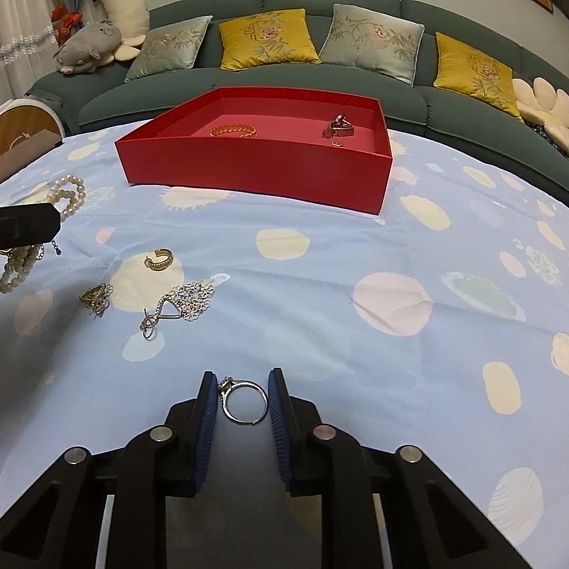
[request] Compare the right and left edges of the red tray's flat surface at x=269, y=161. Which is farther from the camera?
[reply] left
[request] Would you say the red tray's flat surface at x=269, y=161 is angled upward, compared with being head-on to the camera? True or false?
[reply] false
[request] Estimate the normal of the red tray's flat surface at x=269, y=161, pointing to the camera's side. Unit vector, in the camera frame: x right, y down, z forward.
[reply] x=-0.27, y=0.72, z=-0.63
